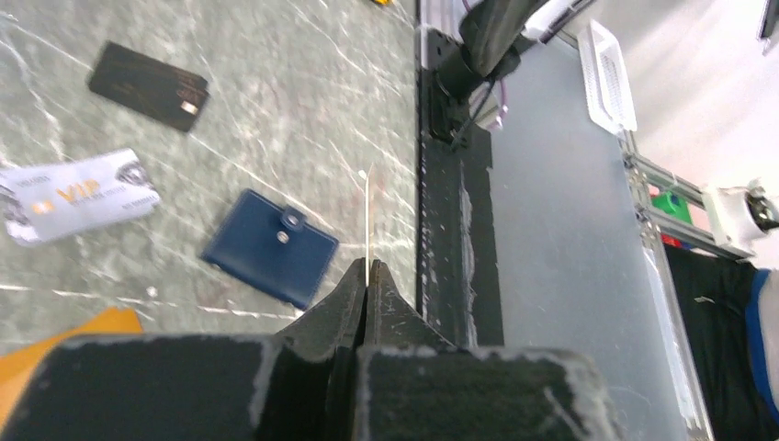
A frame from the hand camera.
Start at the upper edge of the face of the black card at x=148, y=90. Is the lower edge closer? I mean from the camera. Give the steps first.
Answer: Normal (right, down, forward): [0.49, -0.34, -0.80]
Result: Yes.
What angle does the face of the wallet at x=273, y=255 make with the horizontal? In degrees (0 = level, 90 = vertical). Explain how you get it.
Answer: Normal (right, down, forward): [0.49, -0.29, -0.82]
Up: [0.50, -0.33, -0.80]
Result: 3 deg.
